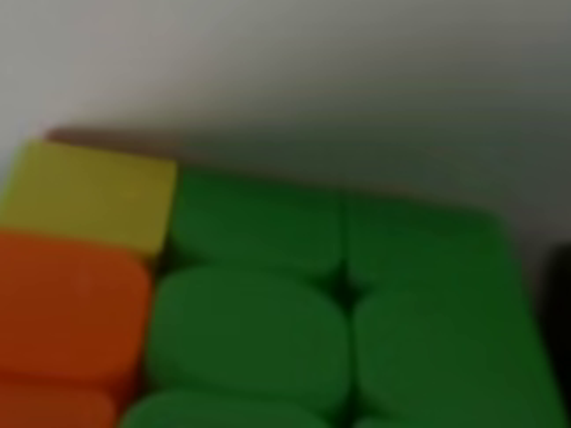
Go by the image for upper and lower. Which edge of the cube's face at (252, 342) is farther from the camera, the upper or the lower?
Upper.
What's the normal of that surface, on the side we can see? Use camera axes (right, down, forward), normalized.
(0.16, -0.81, -0.56)
